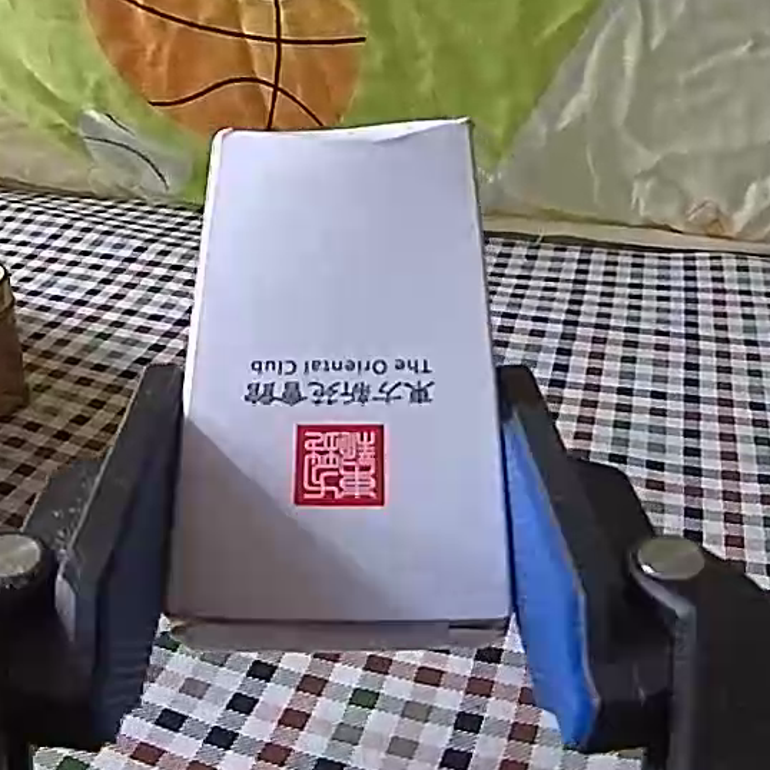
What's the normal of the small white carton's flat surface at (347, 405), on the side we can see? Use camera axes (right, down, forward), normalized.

[-0.01, -0.38, -0.93]

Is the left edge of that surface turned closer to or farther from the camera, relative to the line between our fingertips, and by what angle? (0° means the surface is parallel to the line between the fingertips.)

Farther from the camera by 4 deg

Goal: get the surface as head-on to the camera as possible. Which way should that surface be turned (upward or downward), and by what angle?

Turn it downward by 21 deg

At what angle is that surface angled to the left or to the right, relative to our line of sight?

To the left by 3 deg

